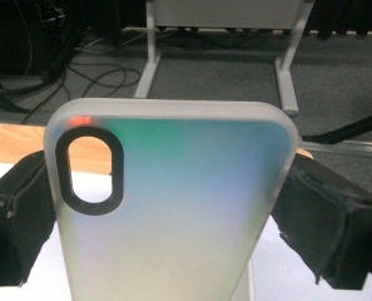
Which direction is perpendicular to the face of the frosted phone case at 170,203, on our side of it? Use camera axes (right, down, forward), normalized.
(0.18, 0.49, -0.85)
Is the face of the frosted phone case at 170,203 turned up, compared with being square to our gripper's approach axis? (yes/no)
no
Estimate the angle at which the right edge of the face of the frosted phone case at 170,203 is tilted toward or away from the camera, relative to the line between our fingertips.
away by 1°
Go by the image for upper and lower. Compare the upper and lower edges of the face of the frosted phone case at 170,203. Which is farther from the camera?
lower
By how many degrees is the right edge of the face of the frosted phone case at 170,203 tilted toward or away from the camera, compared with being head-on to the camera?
away by 9°
